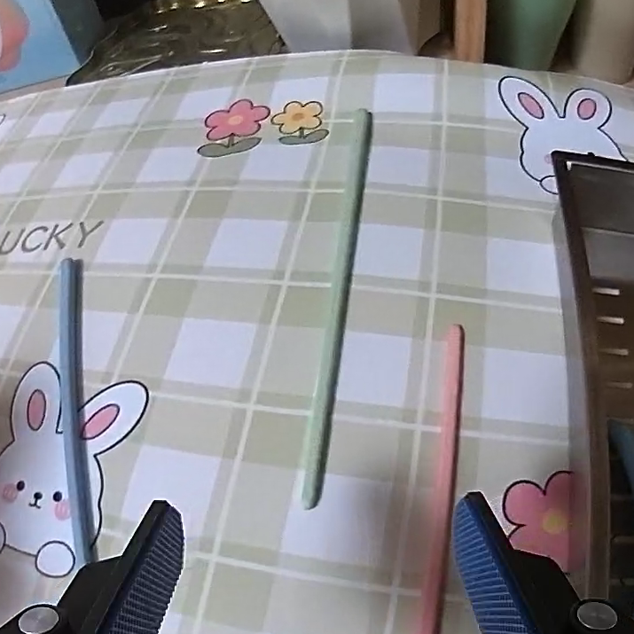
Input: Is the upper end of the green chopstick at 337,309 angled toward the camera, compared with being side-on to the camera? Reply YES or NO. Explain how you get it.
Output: Ends: upper 366,109; lower 307,509
Axis, lower to upper (right, down, forward): [0.14, -0.83, 0.55]
Result: NO
